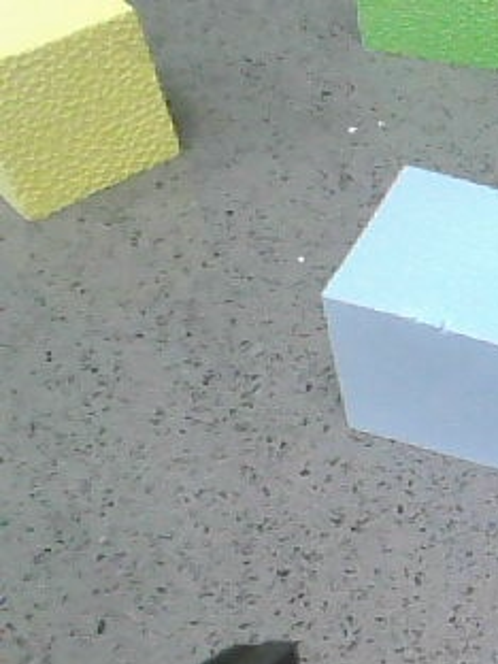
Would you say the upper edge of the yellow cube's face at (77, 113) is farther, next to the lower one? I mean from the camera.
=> no
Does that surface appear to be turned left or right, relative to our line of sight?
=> right
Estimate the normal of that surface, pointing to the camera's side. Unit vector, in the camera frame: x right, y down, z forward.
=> (0.56, 0.53, -0.64)
